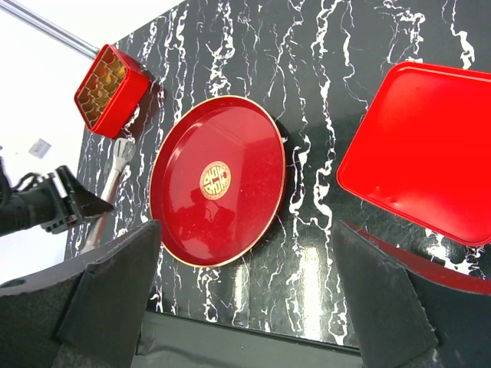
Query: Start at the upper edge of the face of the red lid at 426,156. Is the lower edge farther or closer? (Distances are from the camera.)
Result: Closer.
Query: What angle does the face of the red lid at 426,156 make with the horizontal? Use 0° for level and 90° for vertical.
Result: 1 degree.
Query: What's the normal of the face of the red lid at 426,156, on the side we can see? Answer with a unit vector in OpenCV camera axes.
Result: x=-0.55, y=-0.20, z=-0.81
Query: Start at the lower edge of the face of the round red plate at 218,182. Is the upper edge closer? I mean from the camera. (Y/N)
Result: N
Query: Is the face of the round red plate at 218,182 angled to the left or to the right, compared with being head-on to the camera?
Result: Left.
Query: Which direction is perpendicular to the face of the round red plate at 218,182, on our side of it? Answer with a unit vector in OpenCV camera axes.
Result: x=-0.56, y=-0.20, z=-0.80
